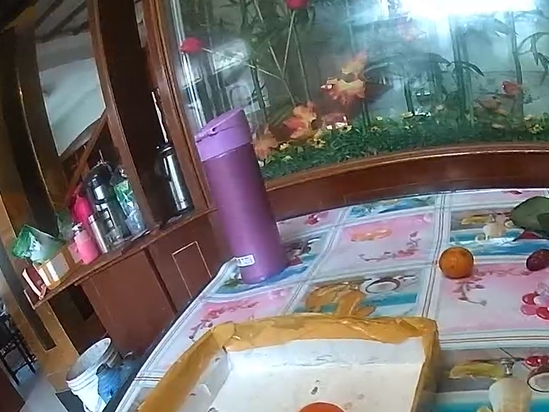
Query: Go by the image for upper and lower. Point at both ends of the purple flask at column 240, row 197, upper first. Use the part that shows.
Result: column 217, row 116 and column 268, row 279
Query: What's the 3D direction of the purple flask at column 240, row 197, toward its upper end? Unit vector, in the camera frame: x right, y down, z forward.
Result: x=-0.31, y=-0.94, z=-0.17
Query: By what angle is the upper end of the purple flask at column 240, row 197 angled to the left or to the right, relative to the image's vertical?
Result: 17° to the left
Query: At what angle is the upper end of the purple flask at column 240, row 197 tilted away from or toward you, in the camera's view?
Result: 7° toward me
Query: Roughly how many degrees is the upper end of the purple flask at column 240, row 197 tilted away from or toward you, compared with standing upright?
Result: 1° away from me
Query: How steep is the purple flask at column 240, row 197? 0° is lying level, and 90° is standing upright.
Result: 89°
